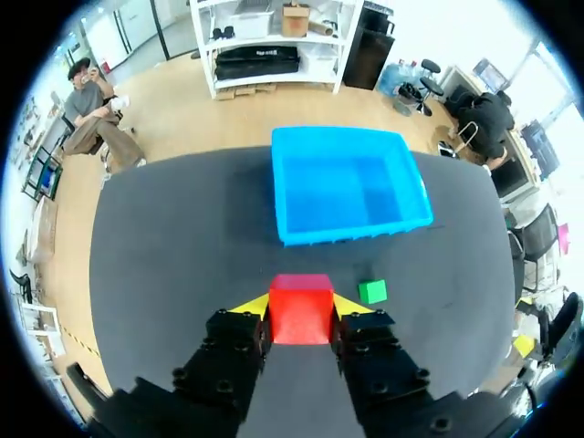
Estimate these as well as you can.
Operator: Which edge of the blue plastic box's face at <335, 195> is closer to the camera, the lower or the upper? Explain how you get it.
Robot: Normal (right, down, forward): (0.07, -0.29, -0.96)
Result: lower
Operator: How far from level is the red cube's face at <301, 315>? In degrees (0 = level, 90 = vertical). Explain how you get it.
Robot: Normal (right, down, forward): (-0.08, 0.03, -1.00)
Up: (0.06, -0.32, -0.95)
Result: 22 degrees
